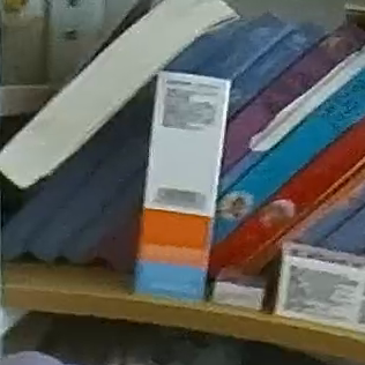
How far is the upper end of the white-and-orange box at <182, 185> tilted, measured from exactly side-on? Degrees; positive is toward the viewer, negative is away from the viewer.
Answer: 8
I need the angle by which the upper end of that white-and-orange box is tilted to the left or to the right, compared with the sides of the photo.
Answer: 7° to the right
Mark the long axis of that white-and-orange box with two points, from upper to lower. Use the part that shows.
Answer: <195, 74> and <169, 297>
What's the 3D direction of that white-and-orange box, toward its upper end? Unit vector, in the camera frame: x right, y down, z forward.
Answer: x=0.12, y=-0.98, z=-0.13
